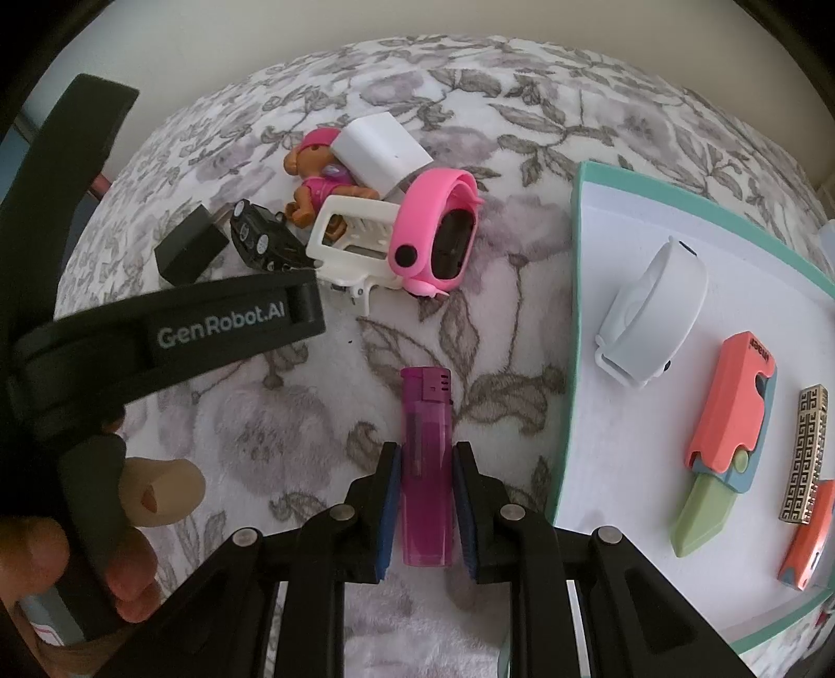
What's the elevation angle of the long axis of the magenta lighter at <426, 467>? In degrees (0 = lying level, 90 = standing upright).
2°
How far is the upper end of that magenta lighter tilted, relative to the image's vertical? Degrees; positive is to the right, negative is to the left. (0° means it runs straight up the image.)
0
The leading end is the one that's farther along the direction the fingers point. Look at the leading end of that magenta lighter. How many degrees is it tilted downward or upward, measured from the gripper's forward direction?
63° up
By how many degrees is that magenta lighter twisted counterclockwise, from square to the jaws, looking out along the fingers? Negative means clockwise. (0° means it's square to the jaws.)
0
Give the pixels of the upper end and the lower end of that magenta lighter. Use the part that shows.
<425, 367> and <426, 566>
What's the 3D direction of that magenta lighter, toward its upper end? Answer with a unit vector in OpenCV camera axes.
x=0.00, y=-0.96, z=0.30
